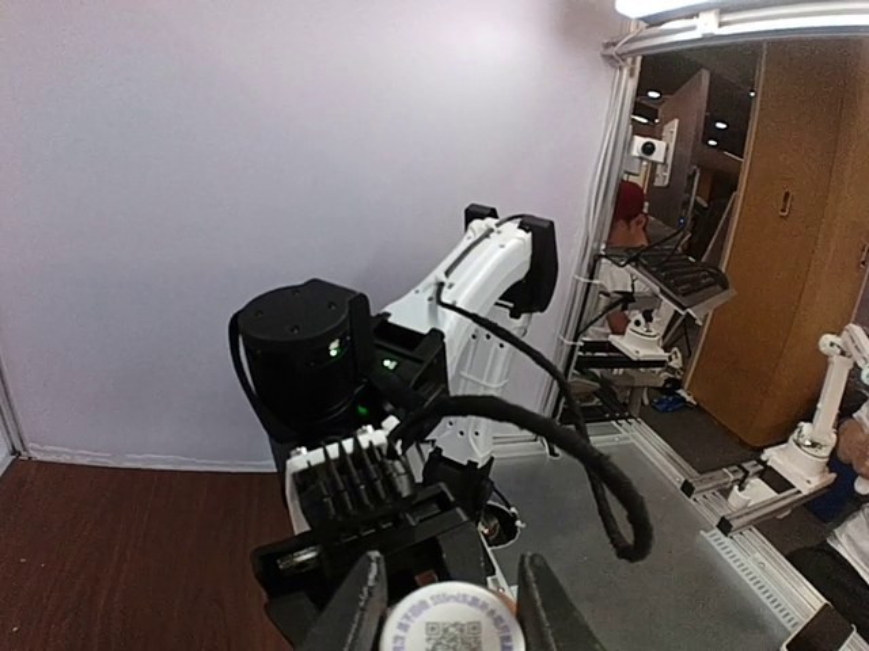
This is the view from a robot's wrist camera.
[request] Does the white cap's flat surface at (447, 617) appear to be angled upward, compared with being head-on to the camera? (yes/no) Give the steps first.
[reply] Normal (right, down, forward): [0.00, -0.76, -0.65]
Result: Yes.
